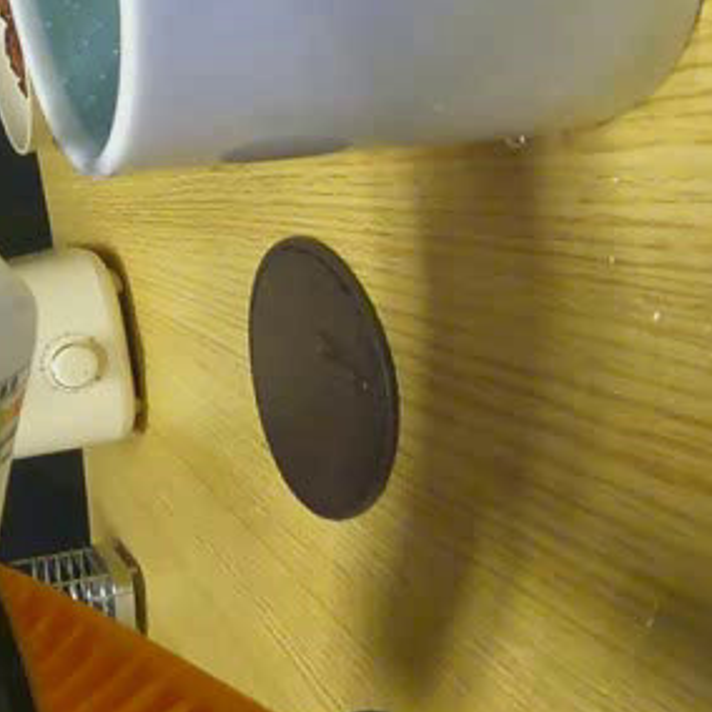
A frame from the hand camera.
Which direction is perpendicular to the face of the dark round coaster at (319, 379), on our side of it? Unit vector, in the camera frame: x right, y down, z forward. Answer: (-0.84, 0.20, -0.51)
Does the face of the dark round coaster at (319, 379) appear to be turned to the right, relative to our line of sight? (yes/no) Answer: no
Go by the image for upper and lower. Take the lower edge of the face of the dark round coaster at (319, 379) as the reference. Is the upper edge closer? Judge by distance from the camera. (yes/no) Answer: yes
